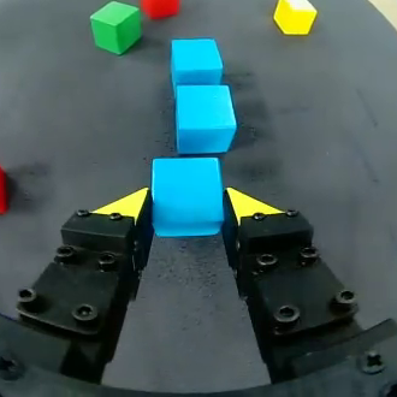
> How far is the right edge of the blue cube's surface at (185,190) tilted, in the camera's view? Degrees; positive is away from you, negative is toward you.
1
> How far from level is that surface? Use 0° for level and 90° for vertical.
4 degrees
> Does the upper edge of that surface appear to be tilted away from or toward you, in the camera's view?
away
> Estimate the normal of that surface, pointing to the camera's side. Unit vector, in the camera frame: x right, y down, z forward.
[0.07, -0.21, -0.97]
